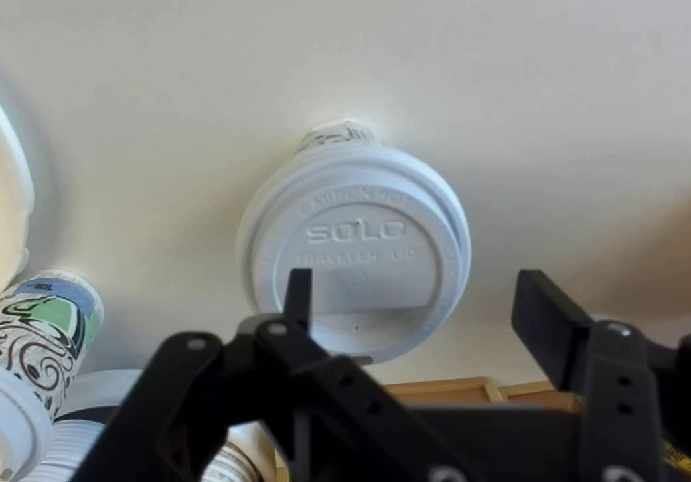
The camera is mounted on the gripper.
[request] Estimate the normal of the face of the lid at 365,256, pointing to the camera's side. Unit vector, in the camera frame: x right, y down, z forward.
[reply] [0.04, 0.47, -0.88]
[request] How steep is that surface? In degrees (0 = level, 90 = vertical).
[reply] 2 degrees
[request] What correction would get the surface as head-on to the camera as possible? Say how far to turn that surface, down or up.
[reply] turn it 30 degrees up
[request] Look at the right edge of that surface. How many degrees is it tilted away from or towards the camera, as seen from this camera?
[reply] 5 degrees away from the camera
